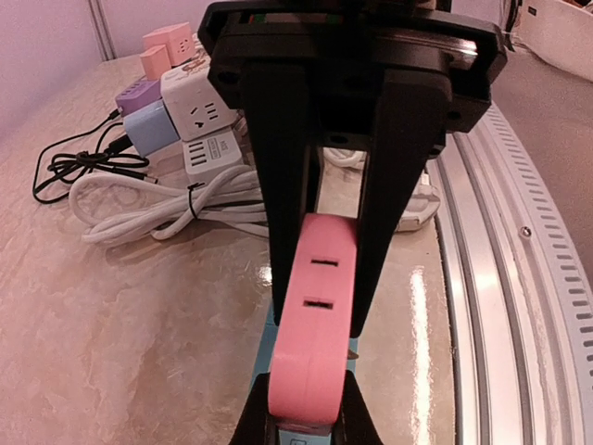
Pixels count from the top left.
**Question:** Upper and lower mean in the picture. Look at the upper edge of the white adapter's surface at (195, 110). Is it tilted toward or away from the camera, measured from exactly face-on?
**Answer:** toward

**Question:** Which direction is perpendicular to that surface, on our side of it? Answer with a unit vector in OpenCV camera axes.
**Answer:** (0.29, 0.67, -0.68)

